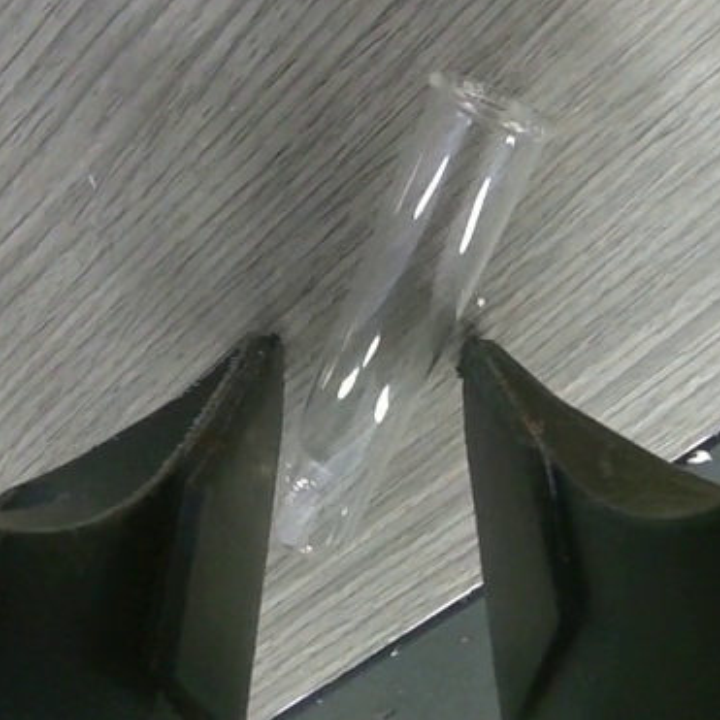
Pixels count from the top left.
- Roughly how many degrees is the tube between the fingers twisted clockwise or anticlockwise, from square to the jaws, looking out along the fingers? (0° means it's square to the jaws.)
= 25° clockwise
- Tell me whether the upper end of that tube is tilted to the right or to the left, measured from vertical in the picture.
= to the right
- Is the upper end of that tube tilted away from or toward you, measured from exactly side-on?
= toward me
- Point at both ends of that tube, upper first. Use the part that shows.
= (505,95) and (289,547)
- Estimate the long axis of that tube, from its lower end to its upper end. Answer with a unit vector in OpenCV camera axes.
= [0.37, -0.79, -0.48]
